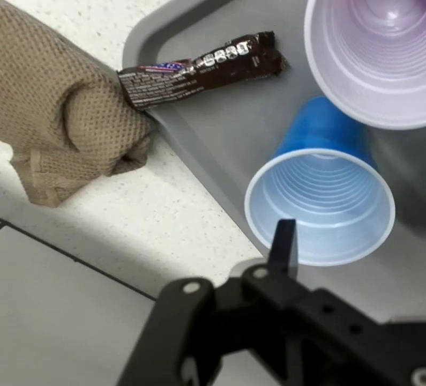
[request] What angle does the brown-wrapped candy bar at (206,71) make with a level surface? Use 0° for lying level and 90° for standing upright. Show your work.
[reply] Ends: right (281,48); left (124,96)
Axis, left to right (right, down, forward): [0.91, -0.28, -0.32]
Up: [-0.30, 0.60, -0.74]
Result: 11°
